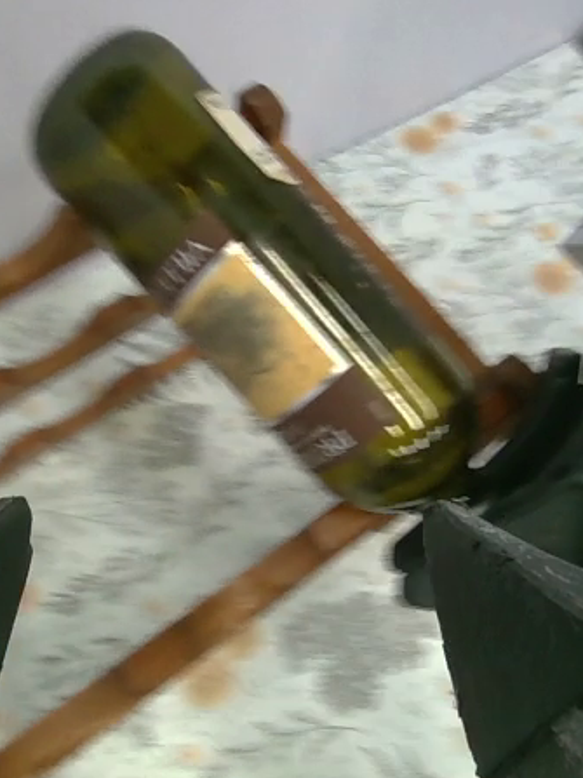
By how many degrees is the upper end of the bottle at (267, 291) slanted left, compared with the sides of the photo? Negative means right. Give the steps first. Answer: Ends: upper (75, 63); lower (442, 501)
Result: 40
